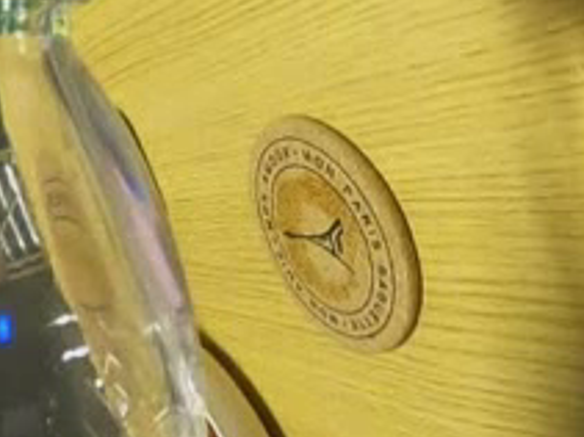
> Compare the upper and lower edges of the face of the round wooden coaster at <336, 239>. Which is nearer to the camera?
upper
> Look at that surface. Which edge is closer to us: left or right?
right
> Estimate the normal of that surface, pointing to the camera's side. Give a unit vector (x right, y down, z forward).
(-0.83, 0.34, -0.44)
